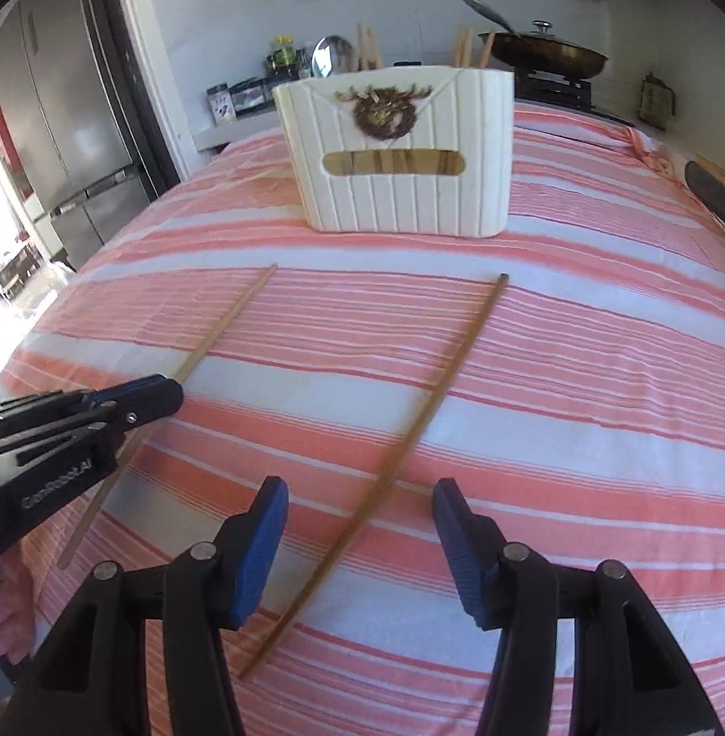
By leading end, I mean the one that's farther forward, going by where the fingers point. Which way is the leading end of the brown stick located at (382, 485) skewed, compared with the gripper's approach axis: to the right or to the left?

To the right

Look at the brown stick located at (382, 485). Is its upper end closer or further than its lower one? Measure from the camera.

Further

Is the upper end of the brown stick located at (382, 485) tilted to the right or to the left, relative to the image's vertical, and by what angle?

To the right by 33°

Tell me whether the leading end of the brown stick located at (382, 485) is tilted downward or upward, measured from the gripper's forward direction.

Upward

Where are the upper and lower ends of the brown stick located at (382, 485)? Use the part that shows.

(505, 273) and (239, 679)

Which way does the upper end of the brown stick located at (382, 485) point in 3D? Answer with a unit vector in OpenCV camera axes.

(0.54, -0.69, 0.48)

